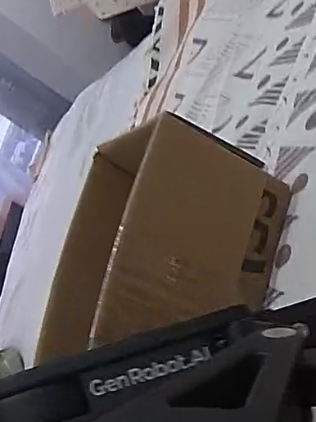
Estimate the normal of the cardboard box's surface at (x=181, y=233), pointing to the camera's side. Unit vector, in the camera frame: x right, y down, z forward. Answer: x=0.30, y=-0.10, z=-0.95
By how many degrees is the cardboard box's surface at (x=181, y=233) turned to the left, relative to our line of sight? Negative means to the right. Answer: -19
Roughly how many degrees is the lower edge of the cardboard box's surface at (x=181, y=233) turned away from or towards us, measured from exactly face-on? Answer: 5° towards
